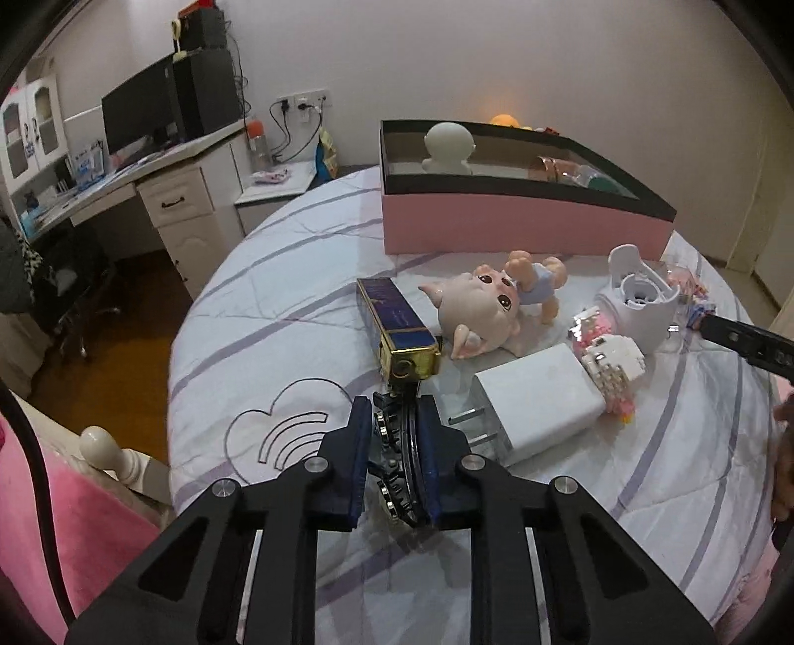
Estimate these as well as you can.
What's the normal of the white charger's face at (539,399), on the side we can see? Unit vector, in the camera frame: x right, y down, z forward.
x=-0.04, y=-0.67, z=-0.74
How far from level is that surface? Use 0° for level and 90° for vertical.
2 deg.
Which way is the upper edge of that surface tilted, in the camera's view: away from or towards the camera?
Away from the camera.
